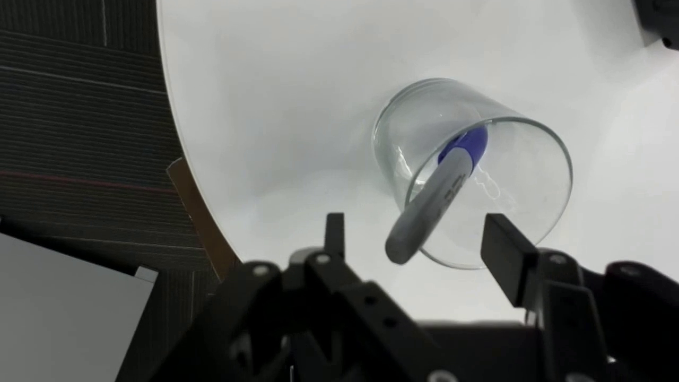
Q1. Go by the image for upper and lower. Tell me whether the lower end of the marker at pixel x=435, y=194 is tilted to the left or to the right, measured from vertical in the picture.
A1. to the left

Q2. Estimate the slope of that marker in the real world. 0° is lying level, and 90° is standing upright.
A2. 51°

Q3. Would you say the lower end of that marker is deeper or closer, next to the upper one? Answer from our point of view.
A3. closer

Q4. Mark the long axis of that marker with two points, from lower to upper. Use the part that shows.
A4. x=392, y=261 and x=481, y=124

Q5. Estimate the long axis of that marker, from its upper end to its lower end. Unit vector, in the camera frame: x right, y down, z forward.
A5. [-0.52, 0.54, -0.66]

